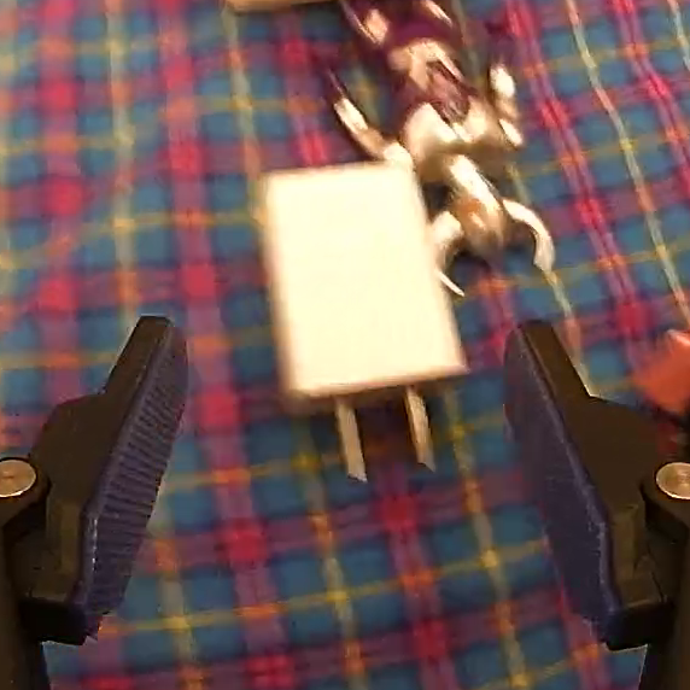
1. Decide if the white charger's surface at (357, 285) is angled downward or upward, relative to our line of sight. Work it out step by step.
Normal (right, down, forward): (0.05, -0.24, -0.97)
Result: Upward.
